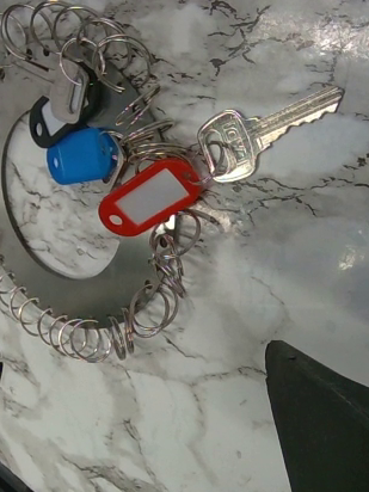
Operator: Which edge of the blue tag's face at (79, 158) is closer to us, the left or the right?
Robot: the right edge
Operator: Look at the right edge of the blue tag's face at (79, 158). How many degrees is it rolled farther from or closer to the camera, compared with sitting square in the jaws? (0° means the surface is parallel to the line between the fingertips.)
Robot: 45° closer to the camera
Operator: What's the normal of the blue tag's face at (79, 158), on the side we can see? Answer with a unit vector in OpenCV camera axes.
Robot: (-0.65, 0.18, -0.74)
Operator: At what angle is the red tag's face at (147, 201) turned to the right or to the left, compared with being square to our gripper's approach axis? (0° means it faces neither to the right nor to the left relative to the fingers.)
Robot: 17° to the left
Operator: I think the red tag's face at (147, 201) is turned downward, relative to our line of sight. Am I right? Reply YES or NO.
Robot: YES
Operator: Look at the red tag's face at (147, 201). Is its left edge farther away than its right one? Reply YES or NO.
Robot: YES
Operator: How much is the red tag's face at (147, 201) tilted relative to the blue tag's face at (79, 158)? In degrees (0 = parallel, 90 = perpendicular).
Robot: 34°
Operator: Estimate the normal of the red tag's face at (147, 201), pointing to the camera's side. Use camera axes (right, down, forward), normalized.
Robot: (-0.23, 0.59, -0.78)
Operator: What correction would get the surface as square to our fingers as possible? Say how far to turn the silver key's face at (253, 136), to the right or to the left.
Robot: turn it 40° to the right
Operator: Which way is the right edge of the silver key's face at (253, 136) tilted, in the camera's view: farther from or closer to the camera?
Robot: closer to the camera
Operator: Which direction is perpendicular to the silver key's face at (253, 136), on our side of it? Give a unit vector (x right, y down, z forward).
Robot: (-0.53, 0.24, -0.81)
